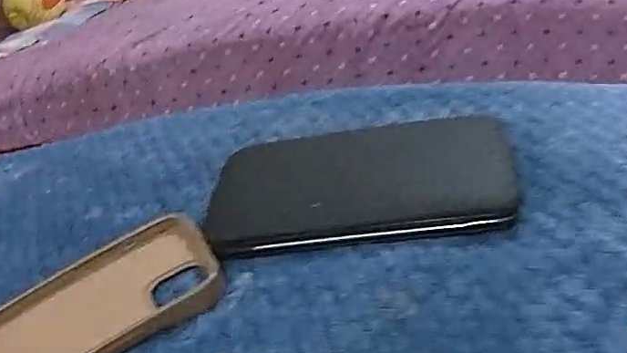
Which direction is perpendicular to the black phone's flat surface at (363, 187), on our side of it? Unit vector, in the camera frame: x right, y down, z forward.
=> (-0.25, -0.76, -0.60)
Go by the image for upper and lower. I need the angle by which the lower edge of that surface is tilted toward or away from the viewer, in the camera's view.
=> Toward by 50°
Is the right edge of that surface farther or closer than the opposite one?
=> Closer
